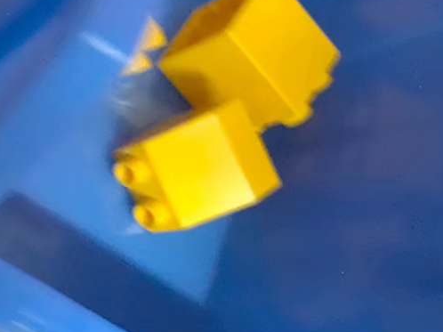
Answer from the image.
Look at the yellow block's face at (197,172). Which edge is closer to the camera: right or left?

the left edge

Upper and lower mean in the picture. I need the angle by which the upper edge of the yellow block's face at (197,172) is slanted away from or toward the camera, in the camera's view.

toward the camera by 8°

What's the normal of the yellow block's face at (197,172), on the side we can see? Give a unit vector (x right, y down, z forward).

(0.19, 0.12, -0.97)

